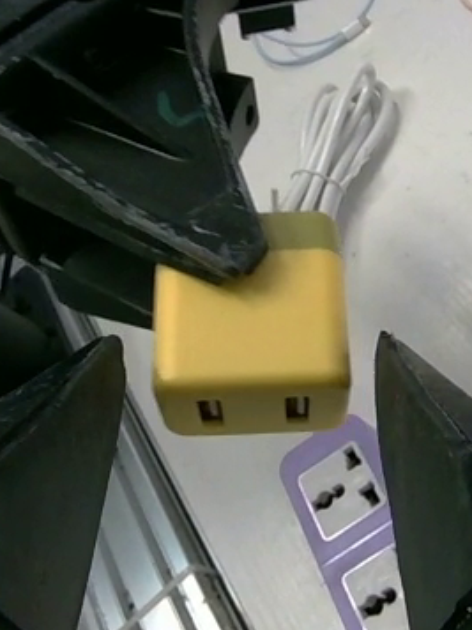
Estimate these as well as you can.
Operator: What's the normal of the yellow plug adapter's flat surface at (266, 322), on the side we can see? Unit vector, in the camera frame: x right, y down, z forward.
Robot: (-0.06, -0.43, -0.90)
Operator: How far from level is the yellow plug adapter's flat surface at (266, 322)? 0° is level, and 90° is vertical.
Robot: 30 degrees
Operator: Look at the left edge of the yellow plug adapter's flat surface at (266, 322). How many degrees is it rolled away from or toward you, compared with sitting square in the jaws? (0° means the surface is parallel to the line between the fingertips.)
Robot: 0 degrees
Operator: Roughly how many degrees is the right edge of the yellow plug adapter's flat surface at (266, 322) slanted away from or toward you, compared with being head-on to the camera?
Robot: 1 degree toward me
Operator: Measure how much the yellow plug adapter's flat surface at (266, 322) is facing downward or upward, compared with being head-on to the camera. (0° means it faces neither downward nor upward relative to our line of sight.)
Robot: 25 degrees upward
